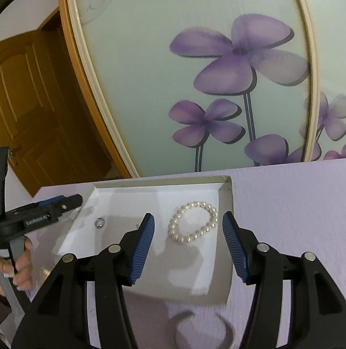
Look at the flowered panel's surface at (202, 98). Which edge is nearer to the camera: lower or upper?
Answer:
The upper edge.
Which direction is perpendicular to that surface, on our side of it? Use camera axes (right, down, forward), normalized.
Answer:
x=-0.19, y=0.65, z=-0.73
